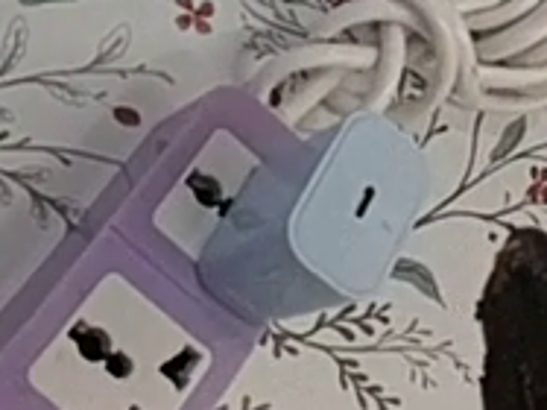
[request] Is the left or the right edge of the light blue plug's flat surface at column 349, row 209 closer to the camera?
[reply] left
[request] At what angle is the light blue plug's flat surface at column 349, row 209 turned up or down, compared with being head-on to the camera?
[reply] up by 16°
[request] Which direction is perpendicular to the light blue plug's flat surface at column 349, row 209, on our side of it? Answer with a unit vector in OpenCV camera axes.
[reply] x=0.53, y=-0.22, z=-0.82
